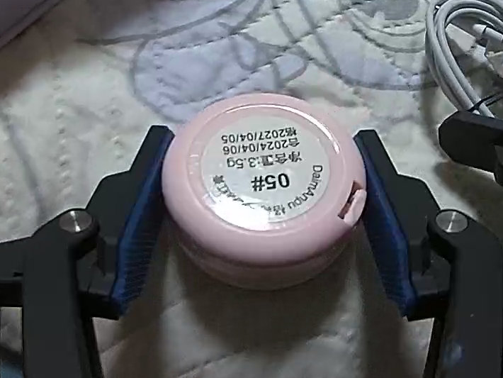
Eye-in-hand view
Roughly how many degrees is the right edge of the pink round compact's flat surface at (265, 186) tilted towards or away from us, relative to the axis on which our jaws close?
3 degrees away
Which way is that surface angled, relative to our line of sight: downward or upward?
up
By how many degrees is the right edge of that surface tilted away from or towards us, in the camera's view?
5 degrees away
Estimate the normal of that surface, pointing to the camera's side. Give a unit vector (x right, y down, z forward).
(0.05, -0.41, -0.91)
